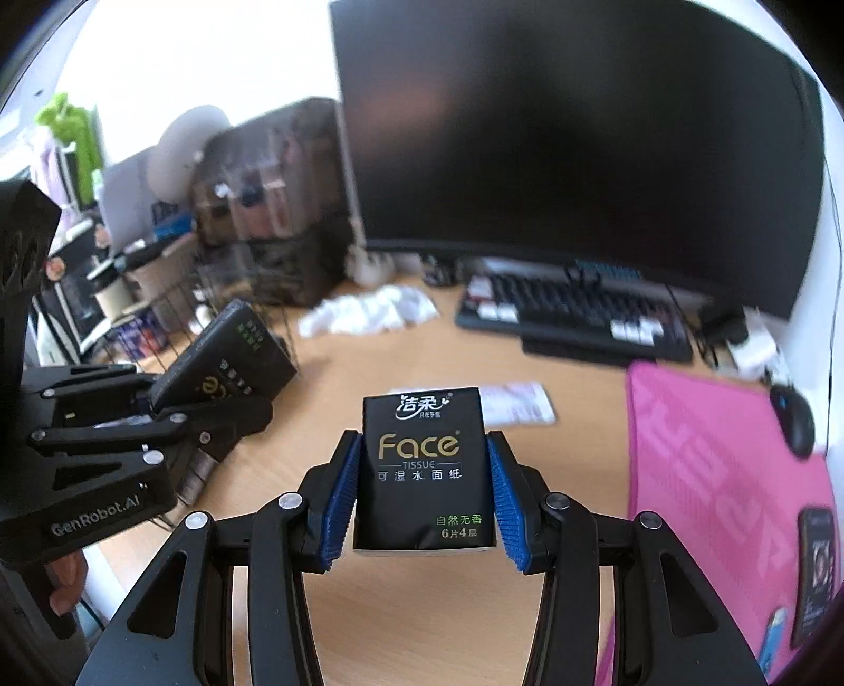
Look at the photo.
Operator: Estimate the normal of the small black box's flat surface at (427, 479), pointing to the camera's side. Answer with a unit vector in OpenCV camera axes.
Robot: (-0.12, -0.60, -0.79)
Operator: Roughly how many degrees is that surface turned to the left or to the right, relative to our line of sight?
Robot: 6 degrees to the left
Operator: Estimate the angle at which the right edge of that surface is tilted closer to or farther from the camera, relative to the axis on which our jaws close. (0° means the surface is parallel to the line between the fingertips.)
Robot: 7 degrees closer to the camera
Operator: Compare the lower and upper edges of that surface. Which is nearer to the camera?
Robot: The lower edge
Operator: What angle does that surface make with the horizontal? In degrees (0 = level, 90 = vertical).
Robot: 16 degrees
